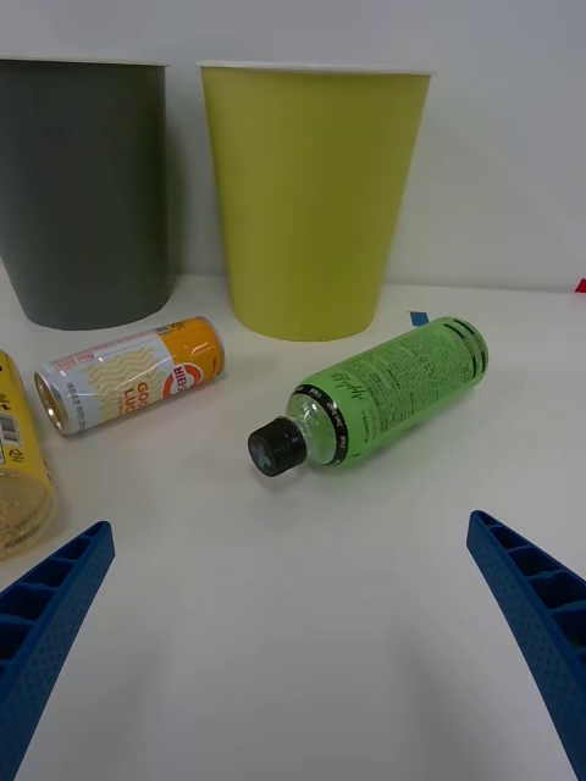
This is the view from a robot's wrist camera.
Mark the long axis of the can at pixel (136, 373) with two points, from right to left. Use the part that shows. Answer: (219, 339) and (45, 409)
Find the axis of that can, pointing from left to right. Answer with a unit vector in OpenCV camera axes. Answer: (0.73, -0.39, 0.57)
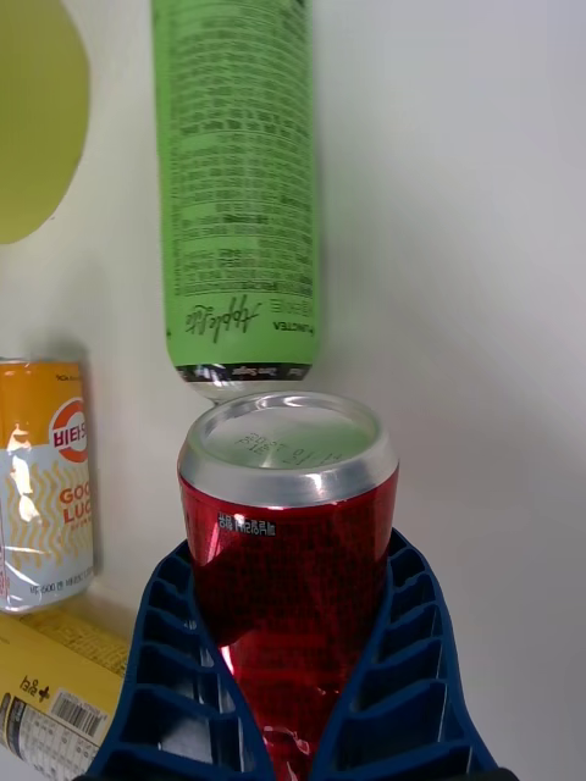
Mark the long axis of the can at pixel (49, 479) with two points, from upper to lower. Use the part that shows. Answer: (43, 360) and (56, 605)
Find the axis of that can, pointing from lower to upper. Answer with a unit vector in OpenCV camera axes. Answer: (-0.04, -1.00, -0.02)
